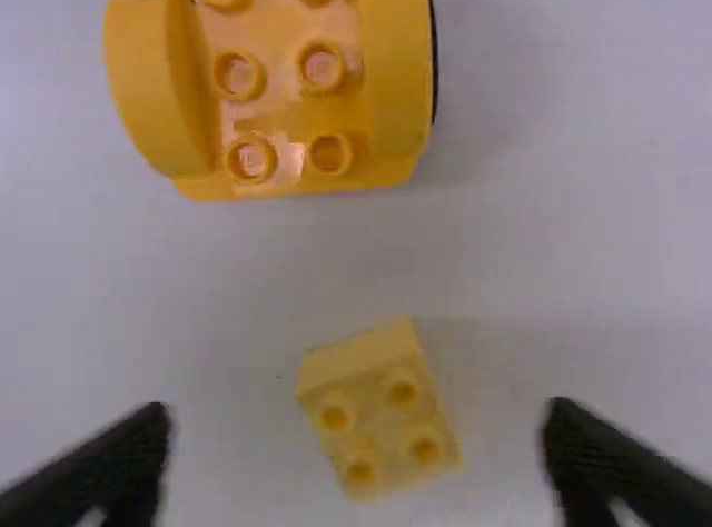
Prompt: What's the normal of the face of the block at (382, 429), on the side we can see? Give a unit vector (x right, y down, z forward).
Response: x=-0.06, y=0.19, z=-0.98

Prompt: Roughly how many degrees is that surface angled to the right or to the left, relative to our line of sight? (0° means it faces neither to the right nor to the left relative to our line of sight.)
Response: 0°.

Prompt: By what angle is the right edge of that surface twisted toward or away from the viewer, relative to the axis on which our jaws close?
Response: 3° toward the viewer.

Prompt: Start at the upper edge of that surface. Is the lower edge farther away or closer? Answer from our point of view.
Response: Farther away.

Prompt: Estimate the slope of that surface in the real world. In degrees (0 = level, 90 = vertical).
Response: 6°.

